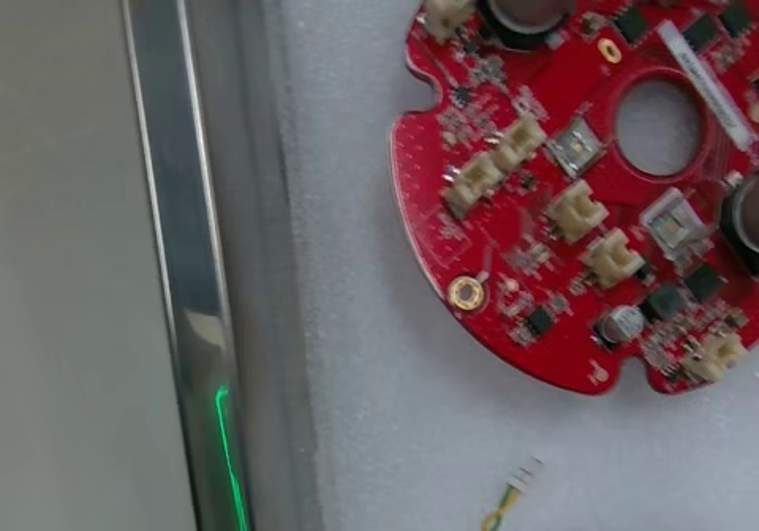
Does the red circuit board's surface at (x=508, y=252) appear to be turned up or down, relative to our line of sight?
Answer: up
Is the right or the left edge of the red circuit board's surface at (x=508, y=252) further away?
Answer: right
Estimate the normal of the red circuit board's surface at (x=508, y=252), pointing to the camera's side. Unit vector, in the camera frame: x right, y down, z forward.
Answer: [0.12, -0.27, -0.95]
